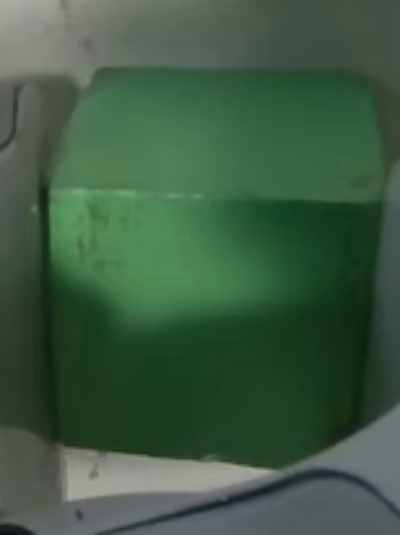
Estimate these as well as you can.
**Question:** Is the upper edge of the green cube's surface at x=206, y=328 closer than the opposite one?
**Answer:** yes

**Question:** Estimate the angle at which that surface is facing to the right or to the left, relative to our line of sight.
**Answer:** 5° to the left

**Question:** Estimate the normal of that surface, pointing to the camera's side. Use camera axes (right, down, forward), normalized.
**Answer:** x=-0.08, y=0.41, z=-0.91

